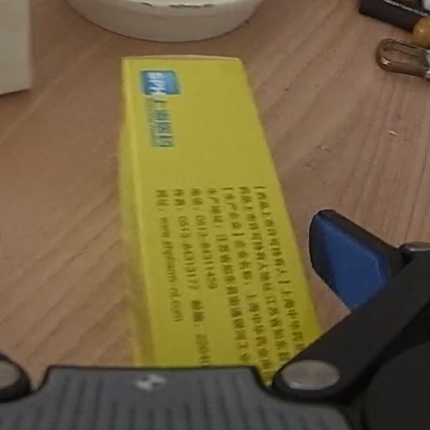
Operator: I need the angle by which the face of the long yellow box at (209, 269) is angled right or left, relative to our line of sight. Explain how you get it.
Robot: Normal (right, down, forward): x=0.15, y=-0.55, z=-0.82
Result: 9 deg right
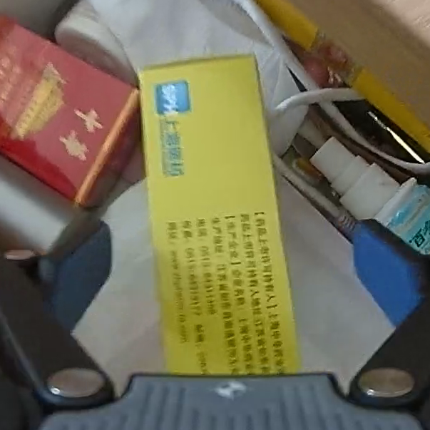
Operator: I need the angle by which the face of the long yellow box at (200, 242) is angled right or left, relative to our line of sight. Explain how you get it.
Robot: Normal (right, down, forward): x=-0.06, y=-0.16, z=-0.99
Result: 5 deg left
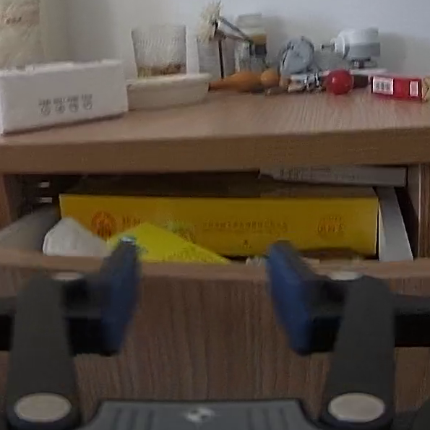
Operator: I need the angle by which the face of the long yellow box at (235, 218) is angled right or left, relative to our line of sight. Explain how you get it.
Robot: Normal (right, down, forward): x=-0.14, y=0.32, z=-0.94
Result: 6 deg left
